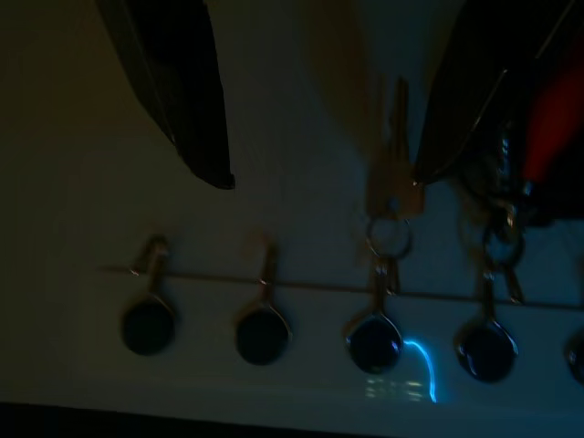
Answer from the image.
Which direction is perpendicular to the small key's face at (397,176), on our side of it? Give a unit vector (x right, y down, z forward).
x=-0.03, y=0.04, z=-1.00
